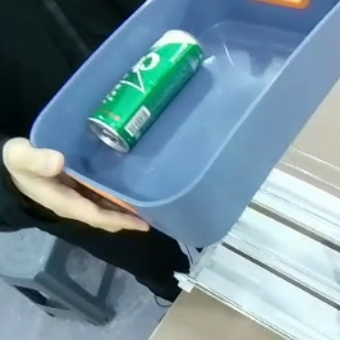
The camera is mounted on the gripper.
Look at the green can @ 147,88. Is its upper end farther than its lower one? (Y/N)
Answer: Y
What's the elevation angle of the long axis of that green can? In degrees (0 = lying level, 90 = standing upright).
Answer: 0°
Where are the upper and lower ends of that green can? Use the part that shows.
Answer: 195,39 and 102,141
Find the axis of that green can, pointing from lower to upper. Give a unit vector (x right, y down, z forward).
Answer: x=0.60, y=-0.76, z=0.24
